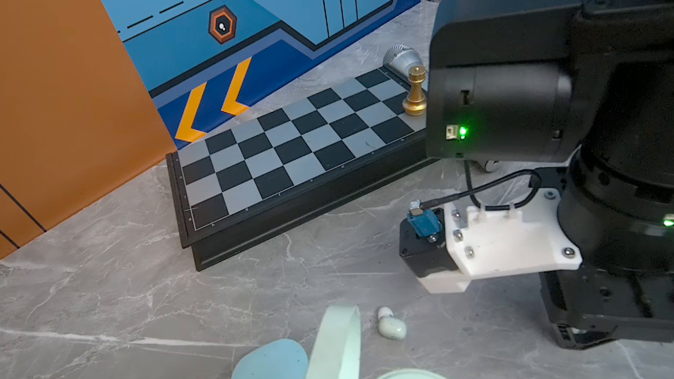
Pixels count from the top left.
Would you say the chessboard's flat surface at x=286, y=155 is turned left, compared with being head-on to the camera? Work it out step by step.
Normal (right, down, forward): (-0.13, -0.71, -0.69)
Result: Yes.

